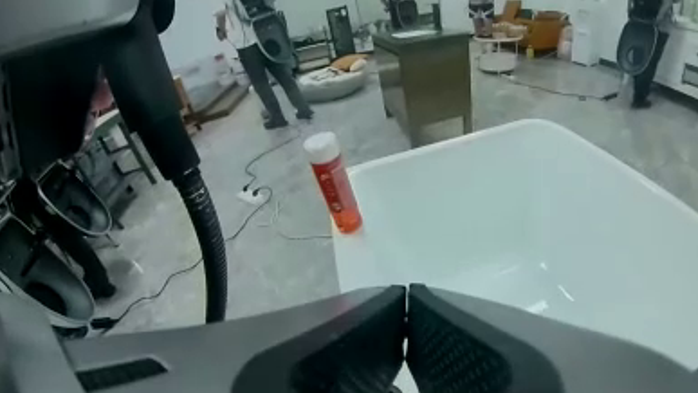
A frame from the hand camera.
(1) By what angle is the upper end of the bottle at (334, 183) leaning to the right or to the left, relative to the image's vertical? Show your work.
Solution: Ends: upper (316, 133); lower (354, 232)
Result: left by 21°
